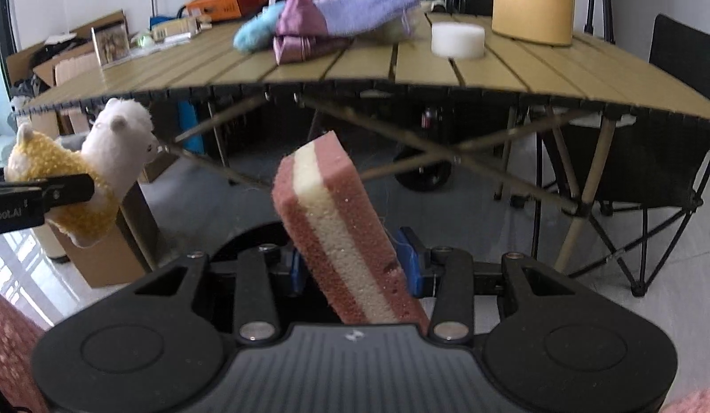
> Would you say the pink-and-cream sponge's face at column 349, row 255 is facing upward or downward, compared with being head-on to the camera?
down
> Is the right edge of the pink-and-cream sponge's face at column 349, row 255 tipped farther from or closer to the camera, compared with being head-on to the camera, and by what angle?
farther by 9°
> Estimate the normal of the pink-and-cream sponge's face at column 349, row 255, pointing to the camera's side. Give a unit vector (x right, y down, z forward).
x=0.15, y=0.34, z=-0.93
